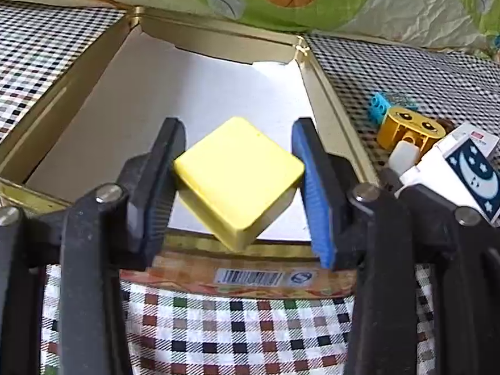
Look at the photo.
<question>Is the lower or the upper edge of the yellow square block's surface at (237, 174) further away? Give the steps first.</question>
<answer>Normal (right, down, forward): (0.02, -0.41, -0.91)
Result: upper</answer>
